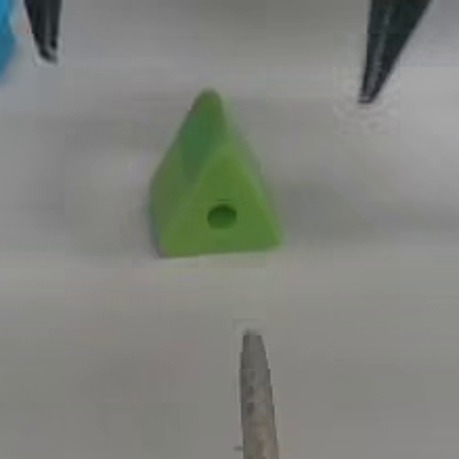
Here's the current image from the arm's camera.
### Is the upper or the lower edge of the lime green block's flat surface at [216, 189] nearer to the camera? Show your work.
Normal (right, down, forward): [0.16, 0.47, -0.87]
Result: upper

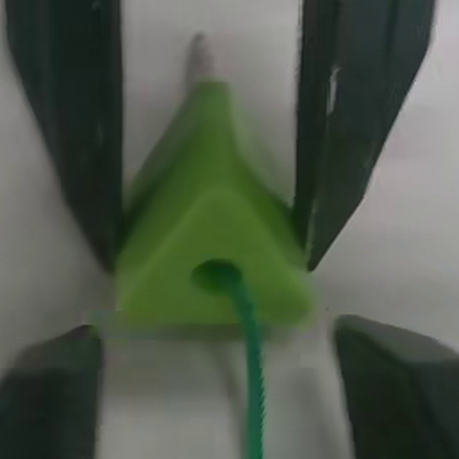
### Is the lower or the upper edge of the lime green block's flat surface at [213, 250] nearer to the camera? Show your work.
Normal (right, down, forward): [0.08, 0.57, -0.82]
Result: upper

